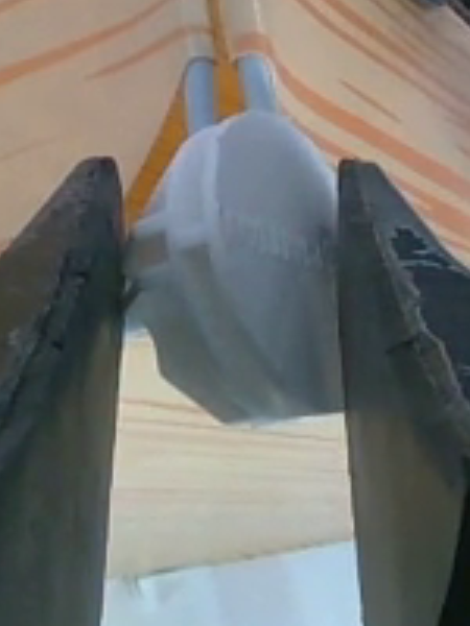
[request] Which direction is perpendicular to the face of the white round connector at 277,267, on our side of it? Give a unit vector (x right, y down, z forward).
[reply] x=0.74, y=-0.18, z=-0.65
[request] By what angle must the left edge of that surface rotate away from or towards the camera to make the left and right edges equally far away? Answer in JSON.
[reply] {"turn": "away", "degrees": 51}
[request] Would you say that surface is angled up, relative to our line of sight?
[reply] Yep.
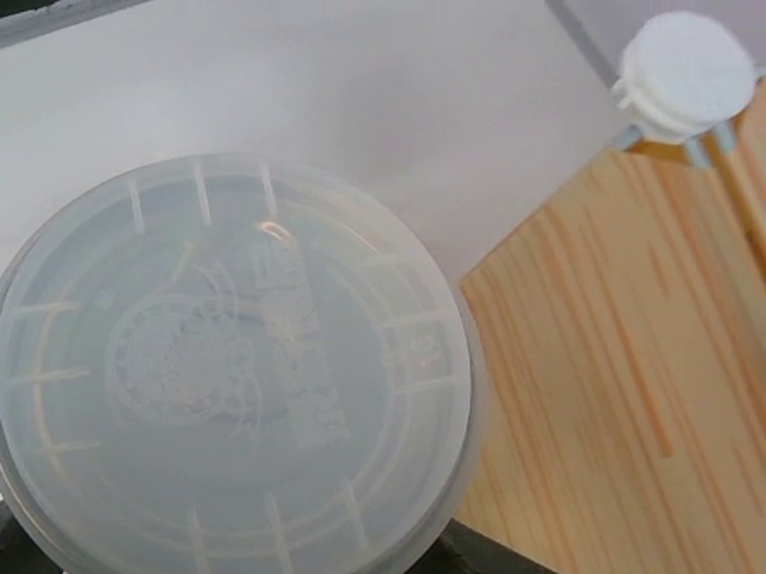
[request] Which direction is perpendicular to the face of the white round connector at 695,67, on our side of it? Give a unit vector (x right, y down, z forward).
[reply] x=0.28, y=-0.42, z=-0.86
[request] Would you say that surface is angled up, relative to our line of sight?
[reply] Yep.
